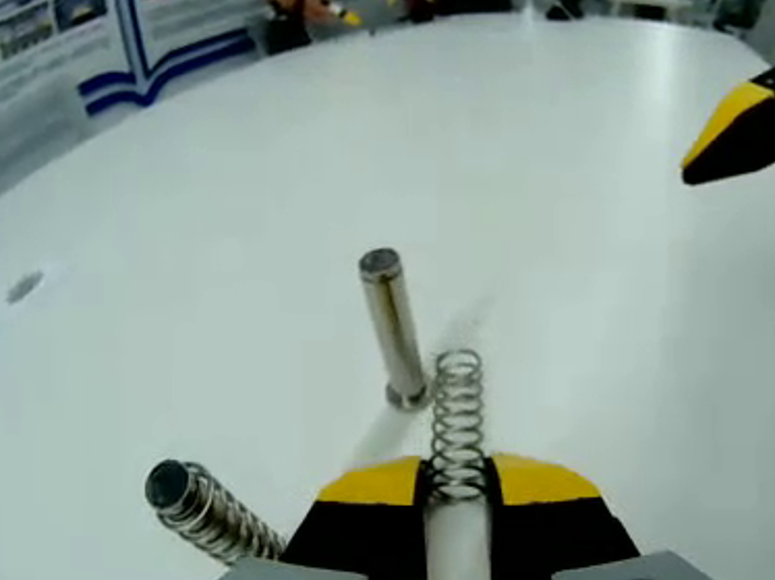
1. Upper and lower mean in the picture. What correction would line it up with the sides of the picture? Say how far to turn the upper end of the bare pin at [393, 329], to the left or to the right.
Turn it 13° right
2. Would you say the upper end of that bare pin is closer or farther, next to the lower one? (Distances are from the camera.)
Closer
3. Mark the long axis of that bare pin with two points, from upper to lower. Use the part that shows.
[376, 249] and [412, 408]
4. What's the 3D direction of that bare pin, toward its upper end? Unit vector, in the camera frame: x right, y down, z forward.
[-0.16, -0.75, -0.64]
